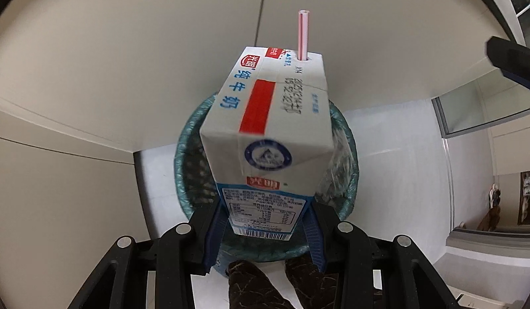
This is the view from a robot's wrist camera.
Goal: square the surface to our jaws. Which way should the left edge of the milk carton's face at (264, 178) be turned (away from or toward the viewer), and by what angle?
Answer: turn it toward the viewer by 7 degrees
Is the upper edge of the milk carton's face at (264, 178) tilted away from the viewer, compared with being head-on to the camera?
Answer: no
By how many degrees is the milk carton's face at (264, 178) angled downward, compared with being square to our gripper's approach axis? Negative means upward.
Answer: 33
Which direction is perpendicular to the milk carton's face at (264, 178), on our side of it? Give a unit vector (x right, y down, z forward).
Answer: x=-0.12, y=0.78, z=-0.61
